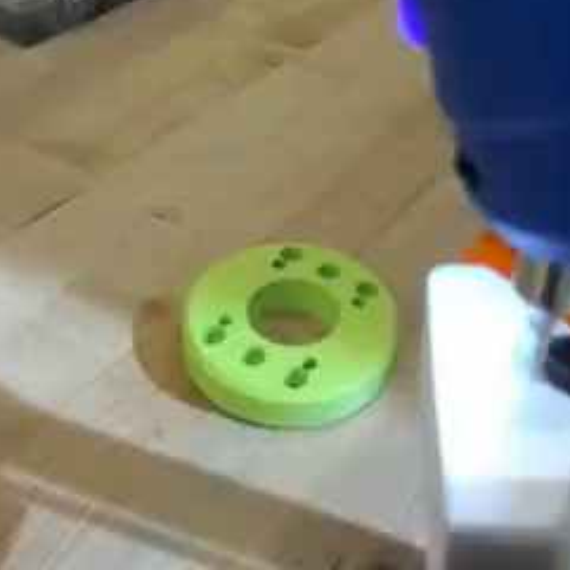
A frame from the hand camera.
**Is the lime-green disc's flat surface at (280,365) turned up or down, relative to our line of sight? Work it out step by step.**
Normal (right, down, forward): (0.06, -0.66, -0.75)
Result: Up

